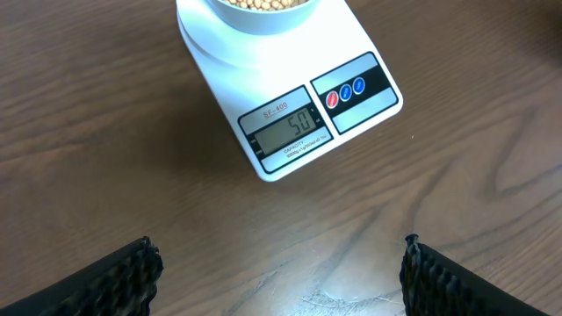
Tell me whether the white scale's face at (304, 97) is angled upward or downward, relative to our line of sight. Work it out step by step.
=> Normal (right, down, forward): (0.11, -0.09, -0.99)
Result: Up.
